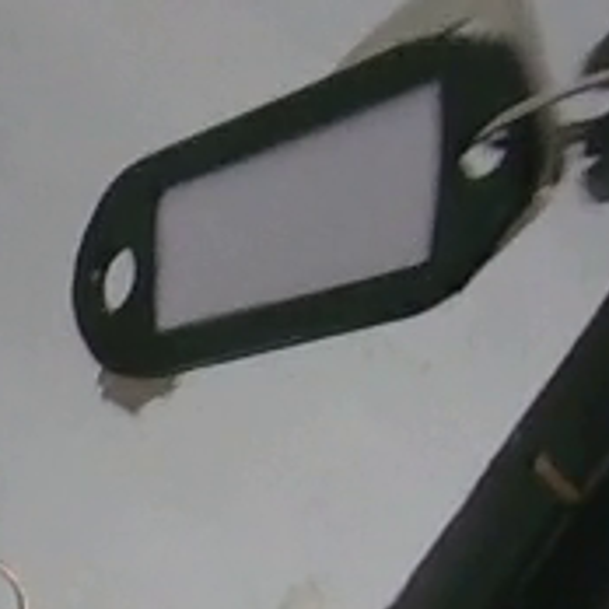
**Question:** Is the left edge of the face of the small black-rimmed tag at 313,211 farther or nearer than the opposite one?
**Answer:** farther

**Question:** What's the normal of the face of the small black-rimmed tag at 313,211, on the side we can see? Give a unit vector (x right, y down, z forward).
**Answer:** x=-0.64, y=0.00, z=-0.77

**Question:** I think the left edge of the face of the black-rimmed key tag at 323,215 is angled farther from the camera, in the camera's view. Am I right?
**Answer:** yes

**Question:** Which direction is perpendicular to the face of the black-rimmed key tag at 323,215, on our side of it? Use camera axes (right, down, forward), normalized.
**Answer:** x=-0.64, y=0.01, z=-0.77

